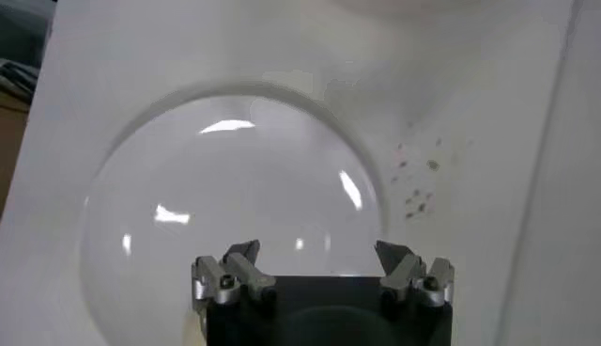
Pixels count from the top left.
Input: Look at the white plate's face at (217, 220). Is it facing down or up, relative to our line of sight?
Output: Down
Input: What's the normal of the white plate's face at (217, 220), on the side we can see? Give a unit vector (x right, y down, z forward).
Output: (0.16, 0.08, -0.98)
